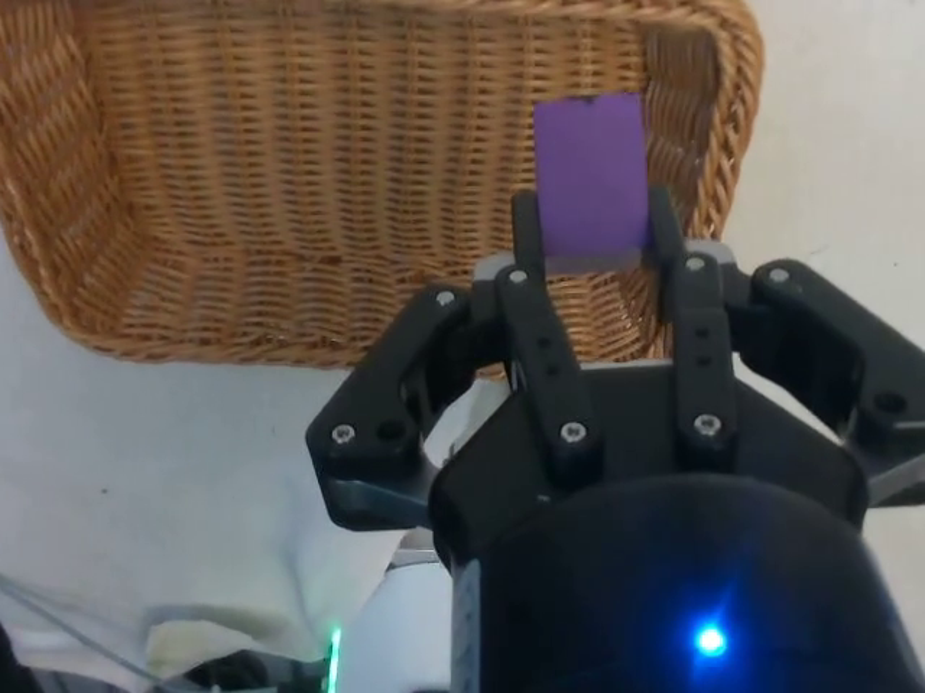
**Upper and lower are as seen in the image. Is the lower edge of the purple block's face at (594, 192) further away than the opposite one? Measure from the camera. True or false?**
false

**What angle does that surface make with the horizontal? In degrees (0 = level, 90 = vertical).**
48 degrees

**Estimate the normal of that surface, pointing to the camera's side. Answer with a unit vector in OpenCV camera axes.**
[-0.13, -0.08, -0.99]

